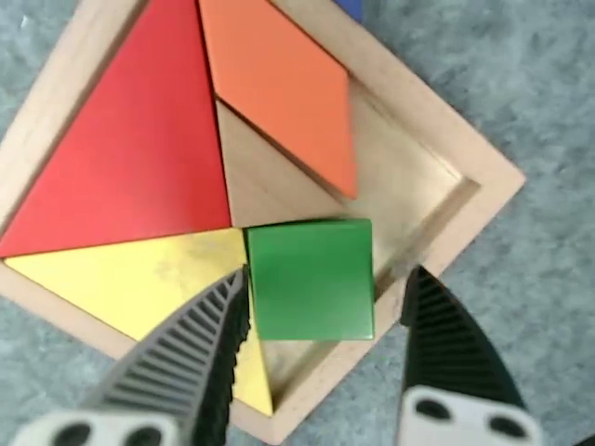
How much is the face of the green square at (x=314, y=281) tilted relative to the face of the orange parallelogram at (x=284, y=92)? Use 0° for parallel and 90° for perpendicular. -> 8°
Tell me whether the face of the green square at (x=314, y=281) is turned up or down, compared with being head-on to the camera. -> Down
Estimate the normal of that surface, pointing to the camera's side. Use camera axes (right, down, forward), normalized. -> (-0.02, 0.35, -0.94)
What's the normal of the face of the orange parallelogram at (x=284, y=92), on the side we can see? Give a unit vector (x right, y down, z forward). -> (0.11, 0.37, -0.92)
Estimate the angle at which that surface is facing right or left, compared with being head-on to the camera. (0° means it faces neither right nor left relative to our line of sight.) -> Right by 5°
